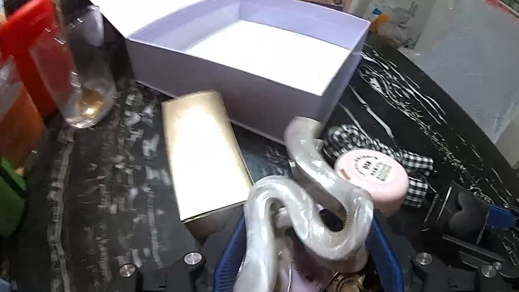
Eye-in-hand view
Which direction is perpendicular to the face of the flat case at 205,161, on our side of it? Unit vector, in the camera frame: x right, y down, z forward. [0.02, -0.63, -0.77]
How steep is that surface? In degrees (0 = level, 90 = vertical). 0 deg
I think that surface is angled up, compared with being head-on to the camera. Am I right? yes
